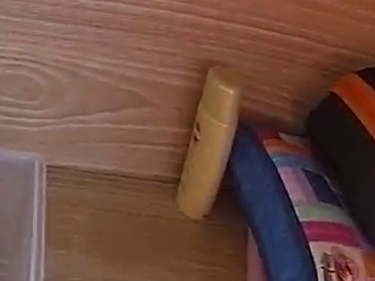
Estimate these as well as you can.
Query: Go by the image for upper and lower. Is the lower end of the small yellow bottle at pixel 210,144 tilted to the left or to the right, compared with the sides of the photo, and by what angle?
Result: 13° to the left
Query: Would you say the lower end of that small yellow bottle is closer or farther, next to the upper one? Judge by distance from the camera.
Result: farther
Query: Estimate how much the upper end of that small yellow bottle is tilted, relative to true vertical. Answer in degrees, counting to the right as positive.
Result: -1
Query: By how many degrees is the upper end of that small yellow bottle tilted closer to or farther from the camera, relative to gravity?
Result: 0°
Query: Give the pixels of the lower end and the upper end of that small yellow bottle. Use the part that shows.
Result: 190,219 and 226,68
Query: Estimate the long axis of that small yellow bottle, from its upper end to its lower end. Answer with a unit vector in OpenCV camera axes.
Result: x=-0.22, y=0.89, z=0.40
